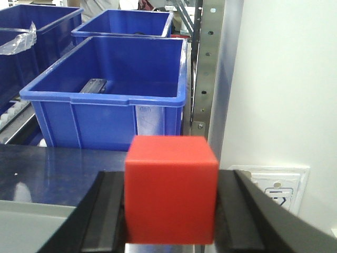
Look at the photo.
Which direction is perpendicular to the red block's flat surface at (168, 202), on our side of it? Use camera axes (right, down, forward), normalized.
(0.09, 0.43, -0.90)
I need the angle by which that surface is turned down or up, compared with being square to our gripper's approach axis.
2 degrees down
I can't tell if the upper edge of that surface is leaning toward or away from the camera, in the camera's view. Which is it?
Toward
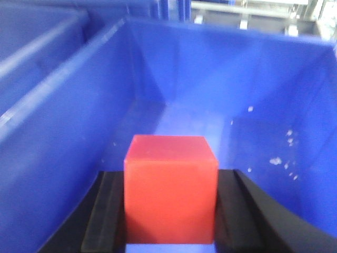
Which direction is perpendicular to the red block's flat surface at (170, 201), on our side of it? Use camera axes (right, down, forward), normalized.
(0.09, 0.33, -0.94)
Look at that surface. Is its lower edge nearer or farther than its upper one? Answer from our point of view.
Farther
